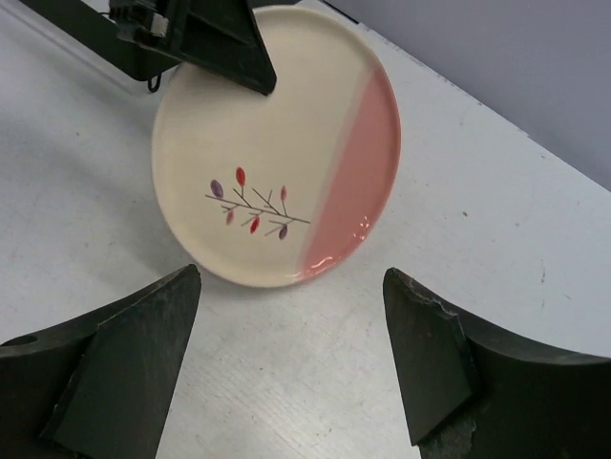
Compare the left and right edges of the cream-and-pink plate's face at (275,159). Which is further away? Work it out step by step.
Normal (right, down, forward): [0.47, 0.26, -0.84]
Result: The right edge.
